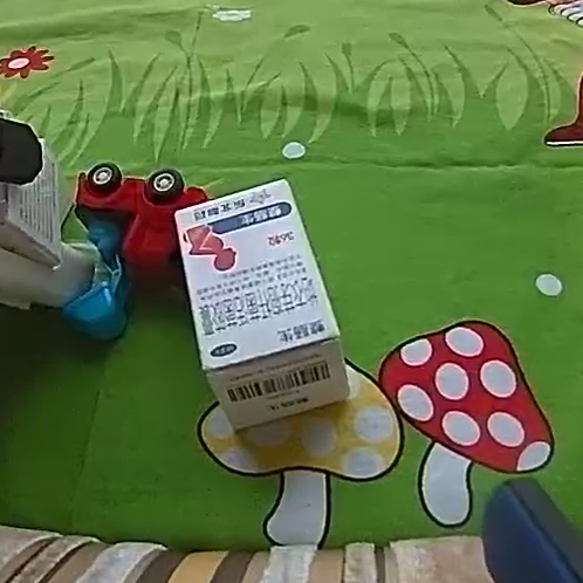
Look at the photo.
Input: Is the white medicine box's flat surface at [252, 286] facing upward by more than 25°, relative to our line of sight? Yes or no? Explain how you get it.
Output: Normal (right, down, forward): [-0.15, -0.57, -0.81]
Result: Yes
